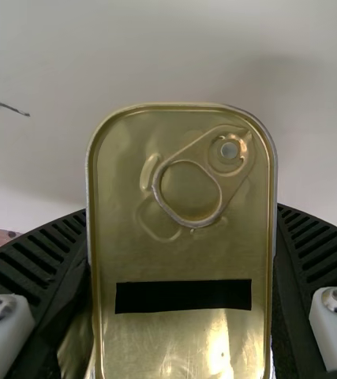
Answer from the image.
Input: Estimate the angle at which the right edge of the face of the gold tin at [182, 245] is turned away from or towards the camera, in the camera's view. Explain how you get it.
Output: Normal (right, down, forward): x=-0.07, y=0.07, z=-1.00
Result: 1° towards
